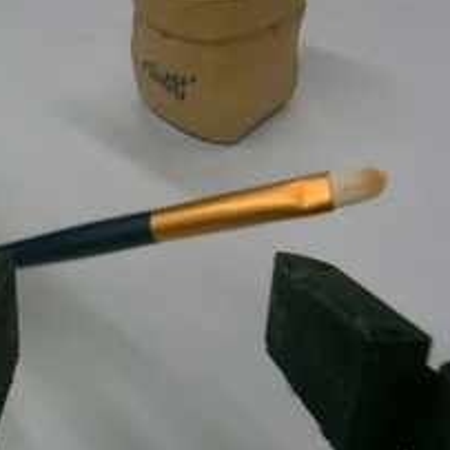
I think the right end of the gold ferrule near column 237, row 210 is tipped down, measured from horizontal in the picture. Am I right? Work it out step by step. Ends: right column 330, row 191; left column 151, row 227
Result: no
